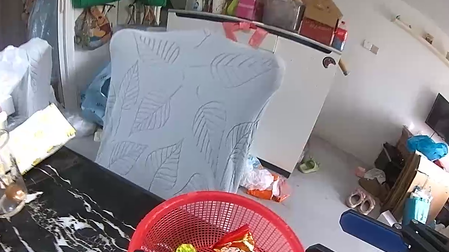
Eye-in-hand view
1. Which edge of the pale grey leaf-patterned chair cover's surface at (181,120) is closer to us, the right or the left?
right
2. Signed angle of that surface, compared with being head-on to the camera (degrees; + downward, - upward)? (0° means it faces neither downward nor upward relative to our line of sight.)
-2
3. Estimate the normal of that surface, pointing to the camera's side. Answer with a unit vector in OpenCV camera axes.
(-0.19, -0.02, -0.98)
